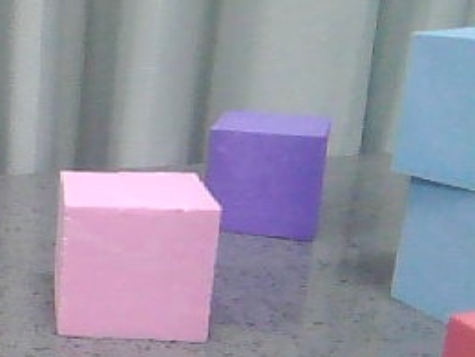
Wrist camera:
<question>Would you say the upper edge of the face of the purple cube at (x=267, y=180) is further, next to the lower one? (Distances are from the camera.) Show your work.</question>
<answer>Normal (right, down, forward): (-0.14, 0.23, -0.96)
Result: No.</answer>
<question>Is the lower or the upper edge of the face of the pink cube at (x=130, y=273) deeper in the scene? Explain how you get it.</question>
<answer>Normal (right, down, forward): (0.19, 0.25, -0.95)
Result: The lower edge.</answer>
